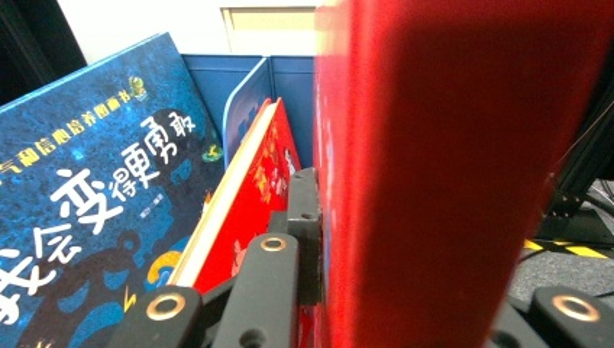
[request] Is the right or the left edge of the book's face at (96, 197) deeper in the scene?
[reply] Right.
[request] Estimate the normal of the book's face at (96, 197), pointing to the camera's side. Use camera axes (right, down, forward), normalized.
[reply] x=0.93, y=-0.01, z=-0.37
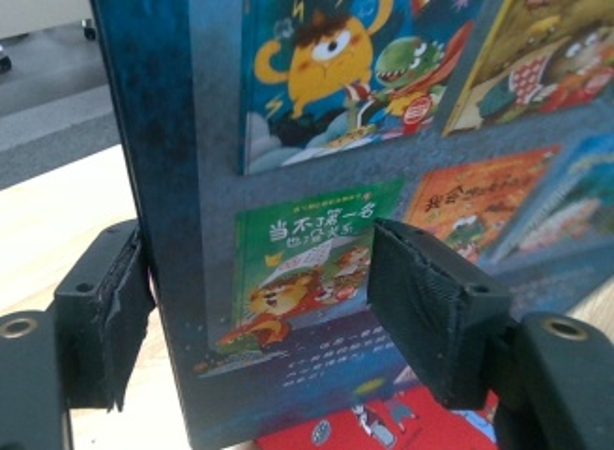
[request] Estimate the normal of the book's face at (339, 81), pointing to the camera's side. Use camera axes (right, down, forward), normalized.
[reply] x=0.40, y=0.65, z=-0.64
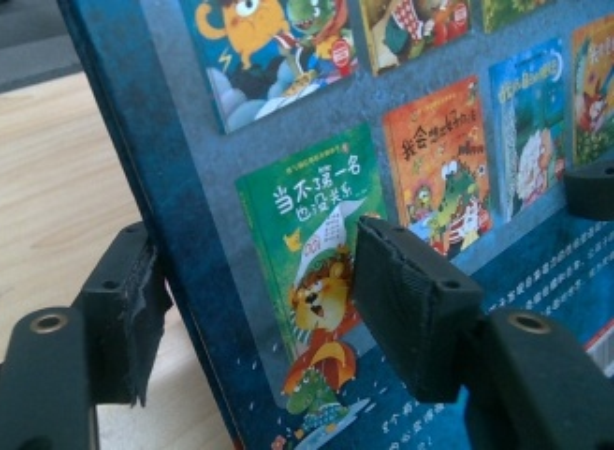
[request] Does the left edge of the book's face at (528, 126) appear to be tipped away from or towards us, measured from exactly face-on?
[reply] Towards.
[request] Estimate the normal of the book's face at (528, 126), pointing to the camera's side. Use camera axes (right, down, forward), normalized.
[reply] x=0.54, y=0.14, z=-0.83
